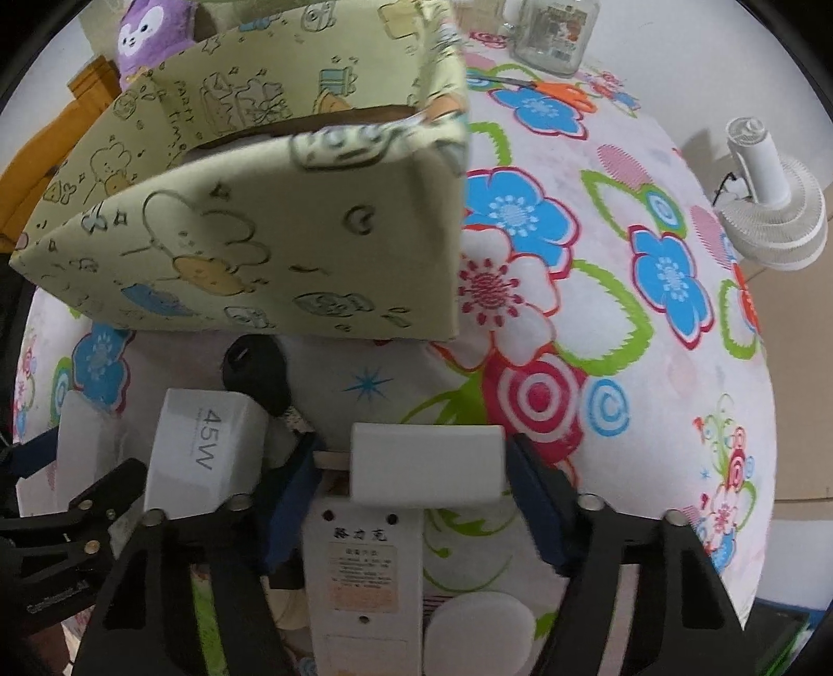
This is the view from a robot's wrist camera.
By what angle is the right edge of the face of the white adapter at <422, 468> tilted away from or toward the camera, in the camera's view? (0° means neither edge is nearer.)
away by 1°
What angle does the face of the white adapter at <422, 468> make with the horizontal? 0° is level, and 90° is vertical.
1°
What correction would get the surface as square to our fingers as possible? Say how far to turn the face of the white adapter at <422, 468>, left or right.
turn it right by 1°
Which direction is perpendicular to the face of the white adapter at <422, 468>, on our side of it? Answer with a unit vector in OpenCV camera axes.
[0.00, -0.31, -0.95]
